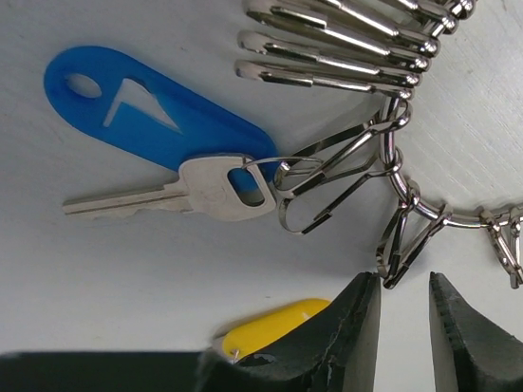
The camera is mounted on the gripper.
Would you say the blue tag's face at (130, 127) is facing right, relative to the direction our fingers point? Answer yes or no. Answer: Yes
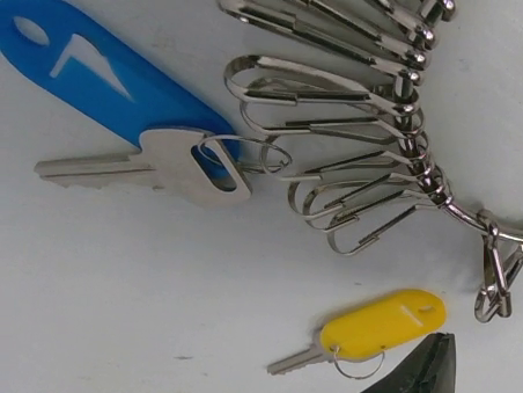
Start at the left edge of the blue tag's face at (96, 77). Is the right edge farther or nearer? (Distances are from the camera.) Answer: Nearer
